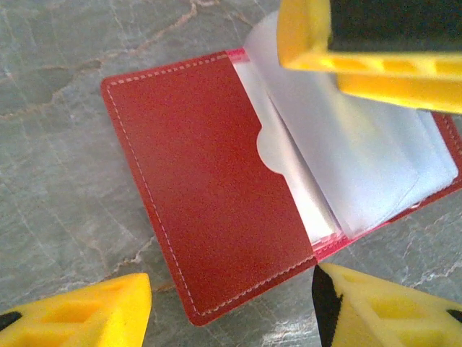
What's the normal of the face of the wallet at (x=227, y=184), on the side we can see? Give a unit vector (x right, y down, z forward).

[0.14, -0.14, -0.98]

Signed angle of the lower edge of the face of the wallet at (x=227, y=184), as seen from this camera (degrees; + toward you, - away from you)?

6

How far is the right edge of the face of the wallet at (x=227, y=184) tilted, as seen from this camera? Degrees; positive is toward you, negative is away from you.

-8

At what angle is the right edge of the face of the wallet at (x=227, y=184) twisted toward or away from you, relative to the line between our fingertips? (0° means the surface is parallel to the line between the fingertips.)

9° away from me

